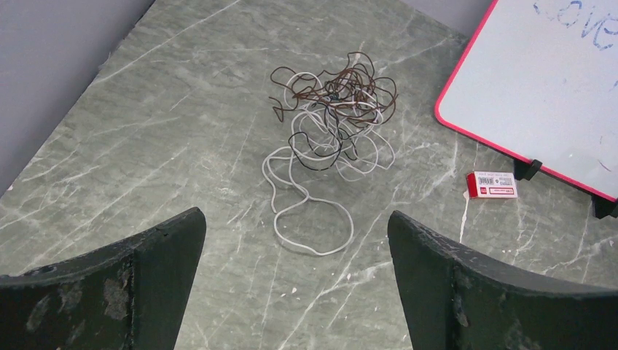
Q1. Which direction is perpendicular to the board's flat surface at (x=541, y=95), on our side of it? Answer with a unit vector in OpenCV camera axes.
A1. (-0.09, 0.34, -0.94)

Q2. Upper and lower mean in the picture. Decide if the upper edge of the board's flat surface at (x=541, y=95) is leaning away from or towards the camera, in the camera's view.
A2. Towards the camera

